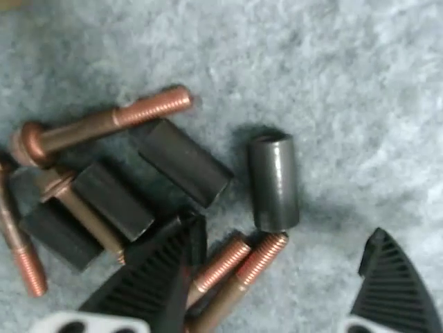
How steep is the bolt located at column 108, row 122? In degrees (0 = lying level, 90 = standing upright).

5°.

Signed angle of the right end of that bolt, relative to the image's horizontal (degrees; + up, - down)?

19

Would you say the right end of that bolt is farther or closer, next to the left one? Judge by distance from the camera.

Closer.

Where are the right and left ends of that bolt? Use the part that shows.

column 190, row 93 and column 12, row 155

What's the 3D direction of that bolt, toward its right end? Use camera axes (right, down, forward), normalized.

[0.94, -0.28, -0.19]

